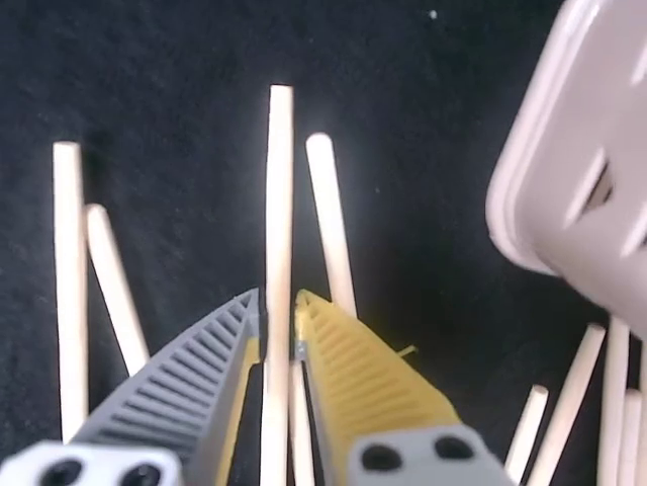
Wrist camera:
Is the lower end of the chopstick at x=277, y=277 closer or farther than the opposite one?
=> Farther
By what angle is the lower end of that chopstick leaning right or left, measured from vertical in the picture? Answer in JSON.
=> {"direction": "left", "degrees": 1}
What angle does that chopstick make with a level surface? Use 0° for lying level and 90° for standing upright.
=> 0 degrees
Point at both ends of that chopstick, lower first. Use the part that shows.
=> x=274, y=485 and x=281, y=85
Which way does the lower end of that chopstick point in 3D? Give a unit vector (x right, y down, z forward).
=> [-0.05, 0.94, 0.34]
